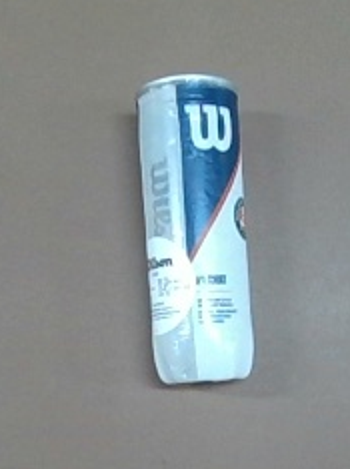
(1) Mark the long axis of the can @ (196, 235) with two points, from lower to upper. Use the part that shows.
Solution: (206, 380) and (186, 74)
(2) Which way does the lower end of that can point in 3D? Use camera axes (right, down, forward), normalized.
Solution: x=0.07, y=0.98, z=-0.17
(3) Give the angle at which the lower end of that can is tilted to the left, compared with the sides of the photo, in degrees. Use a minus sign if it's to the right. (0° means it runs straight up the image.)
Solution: -4
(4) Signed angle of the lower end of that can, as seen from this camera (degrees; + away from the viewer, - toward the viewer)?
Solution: -10
